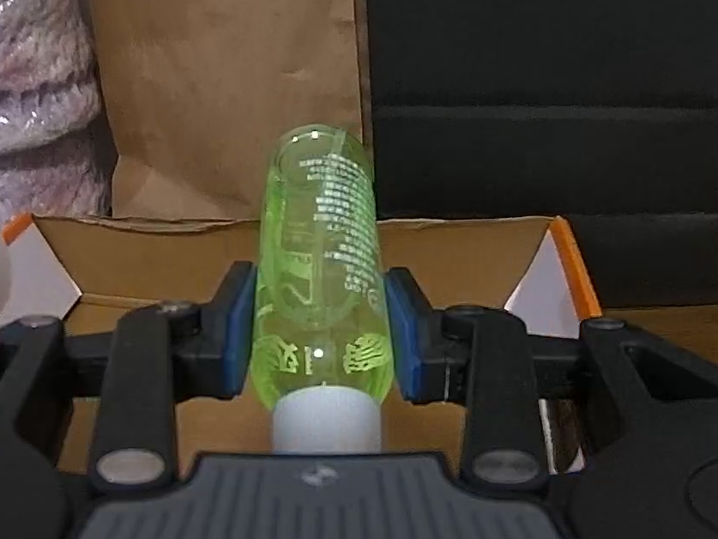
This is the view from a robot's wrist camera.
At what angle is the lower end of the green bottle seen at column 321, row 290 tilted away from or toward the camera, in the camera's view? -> 46 deg toward
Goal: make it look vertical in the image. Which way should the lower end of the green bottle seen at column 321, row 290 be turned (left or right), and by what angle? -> Turn it 1 deg left
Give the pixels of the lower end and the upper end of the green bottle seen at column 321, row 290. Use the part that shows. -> column 323, row 453 and column 319, row 125
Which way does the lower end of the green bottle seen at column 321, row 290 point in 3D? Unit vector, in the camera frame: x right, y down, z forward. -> (0.05, 0.72, -0.69)
